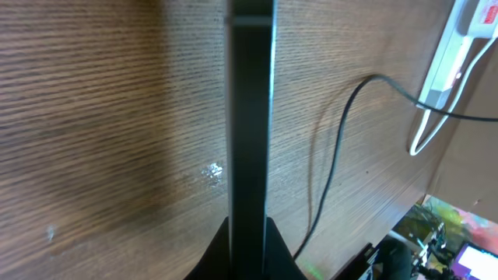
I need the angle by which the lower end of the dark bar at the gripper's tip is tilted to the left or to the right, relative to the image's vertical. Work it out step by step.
Ends: lower (247, 278); upper (250, 0)
Result: to the left by 1°
